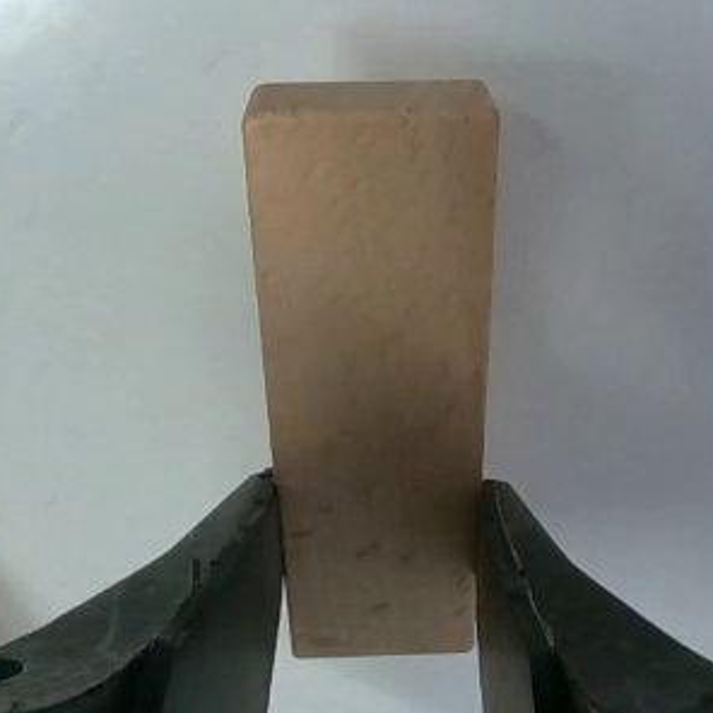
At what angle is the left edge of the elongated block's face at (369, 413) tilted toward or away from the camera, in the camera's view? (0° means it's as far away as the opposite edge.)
2 deg toward
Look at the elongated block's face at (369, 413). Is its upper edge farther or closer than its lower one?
closer
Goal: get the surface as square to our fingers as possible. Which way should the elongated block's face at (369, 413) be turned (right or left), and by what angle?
turn it 5 deg left
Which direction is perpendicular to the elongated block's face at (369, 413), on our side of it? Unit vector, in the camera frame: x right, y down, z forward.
(0.02, 0.49, -0.87)
